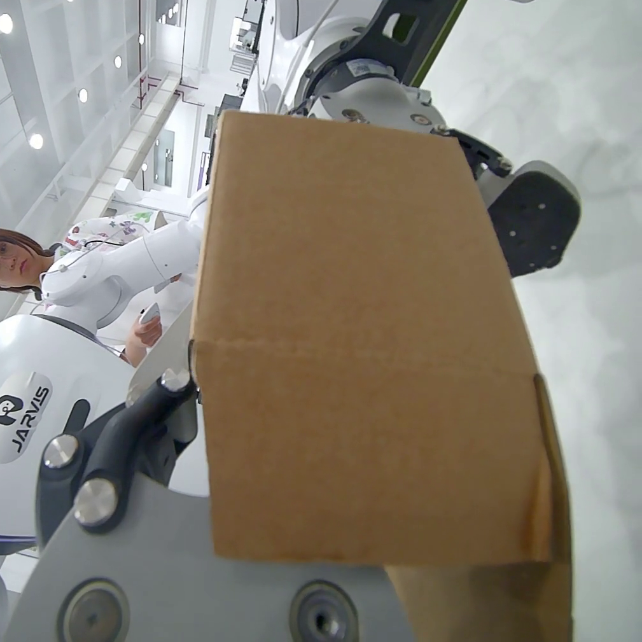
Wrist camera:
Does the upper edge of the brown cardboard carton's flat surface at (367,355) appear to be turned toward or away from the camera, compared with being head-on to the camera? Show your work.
Normal (right, down, forward): (0.30, -0.34, -0.89)
Result: Away from the camera.
